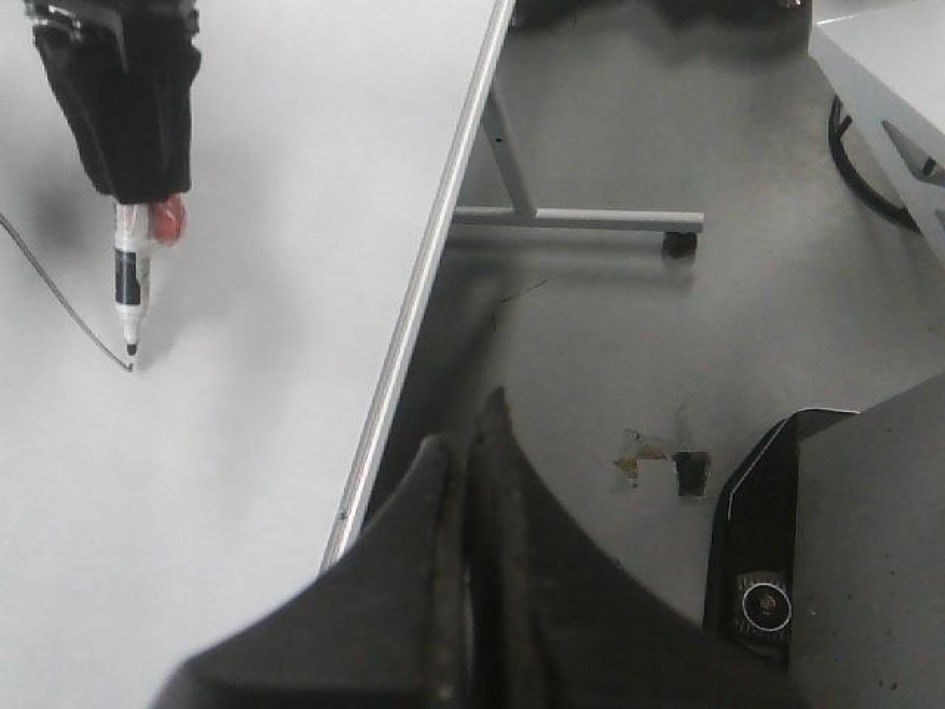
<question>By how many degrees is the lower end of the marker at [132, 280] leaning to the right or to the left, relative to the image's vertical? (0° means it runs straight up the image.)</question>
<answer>Left by 1°</answer>
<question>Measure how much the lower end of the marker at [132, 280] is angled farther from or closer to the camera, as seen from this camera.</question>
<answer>Farther by 31°</answer>
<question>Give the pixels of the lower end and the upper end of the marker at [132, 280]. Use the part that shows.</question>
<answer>[131, 356] and [133, 203]</answer>
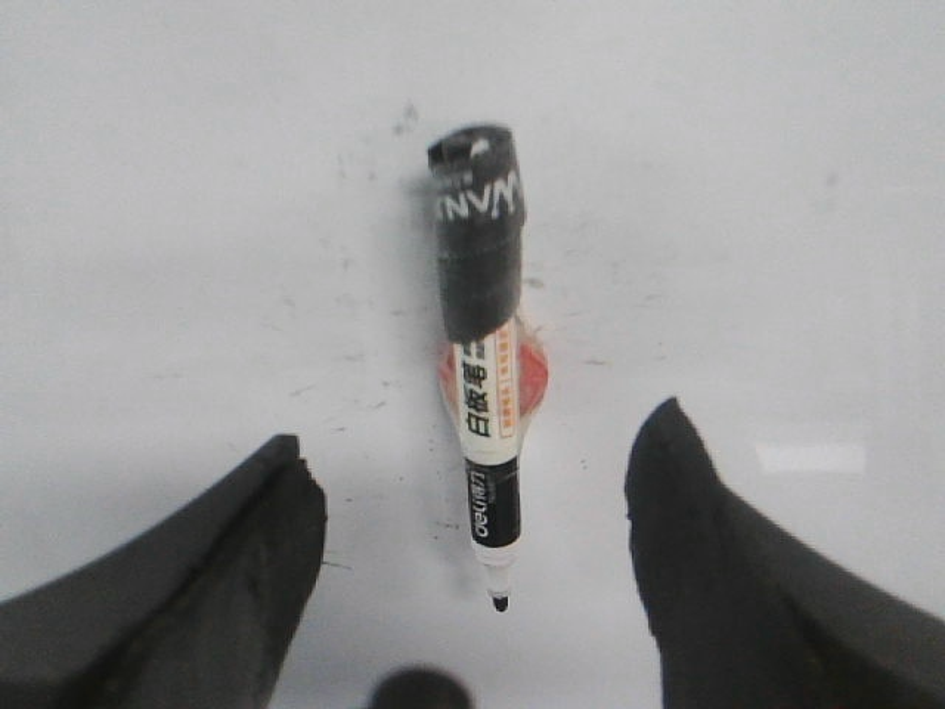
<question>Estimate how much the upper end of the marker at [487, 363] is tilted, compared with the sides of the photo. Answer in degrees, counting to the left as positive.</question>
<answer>3</answer>
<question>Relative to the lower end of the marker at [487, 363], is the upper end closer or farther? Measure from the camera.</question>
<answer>Closer</answer>
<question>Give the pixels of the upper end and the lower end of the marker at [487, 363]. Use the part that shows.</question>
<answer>[473, 126] and [501, 610]</answer>
